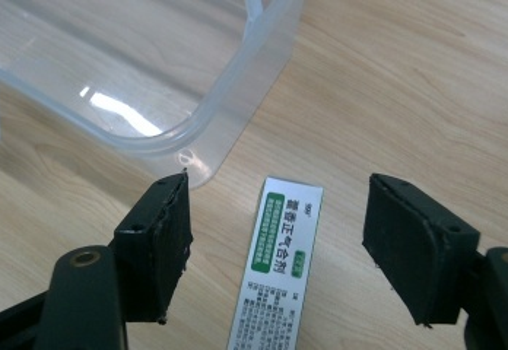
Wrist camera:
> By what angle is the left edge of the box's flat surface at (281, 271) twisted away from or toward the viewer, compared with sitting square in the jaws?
2 degrees toward
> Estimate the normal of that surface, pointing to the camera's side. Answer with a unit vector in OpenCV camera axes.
x=0.05, y=-0.29, z=-0.96
